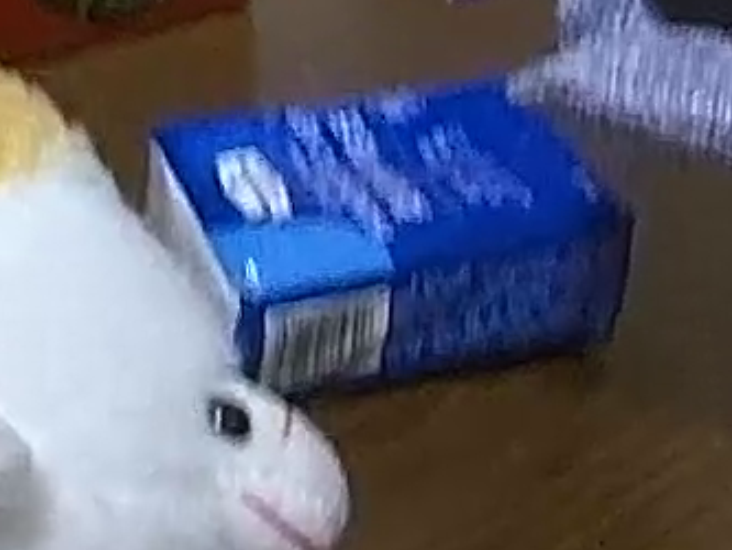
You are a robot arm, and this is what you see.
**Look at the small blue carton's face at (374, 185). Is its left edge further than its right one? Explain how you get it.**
Normal (right, down, forward): (0.10, -0.83, -0.54)
Result: Nope

